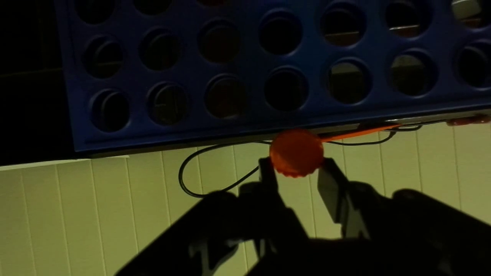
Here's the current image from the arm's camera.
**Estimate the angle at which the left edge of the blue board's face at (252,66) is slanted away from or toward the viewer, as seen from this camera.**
3 degrees away from the viewer

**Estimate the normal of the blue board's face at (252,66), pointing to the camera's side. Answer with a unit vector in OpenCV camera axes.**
x=-0.08, y=0.04, z=-1.00

